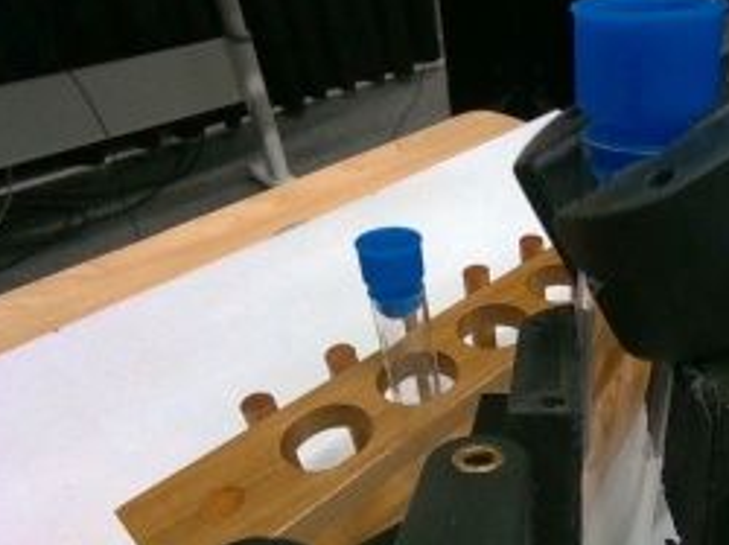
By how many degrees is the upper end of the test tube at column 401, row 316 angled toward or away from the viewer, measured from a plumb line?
3° away
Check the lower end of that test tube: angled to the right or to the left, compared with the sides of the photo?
Right
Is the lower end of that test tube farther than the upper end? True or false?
True
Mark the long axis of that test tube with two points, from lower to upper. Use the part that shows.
column 416, row 403 and column 386, row 227
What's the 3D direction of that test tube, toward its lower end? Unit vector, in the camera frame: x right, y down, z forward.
[0.15, 0.86, 0.49]
